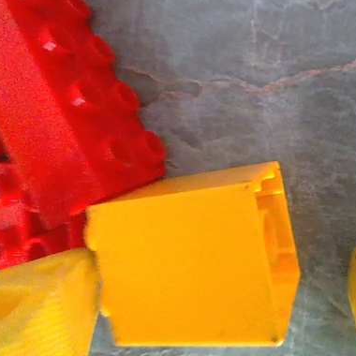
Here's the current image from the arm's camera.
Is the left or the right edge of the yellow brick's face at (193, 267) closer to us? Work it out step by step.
Normal (right, down, forward): x=-0.41, y=0.16, z=-0.90
Result: the right edge
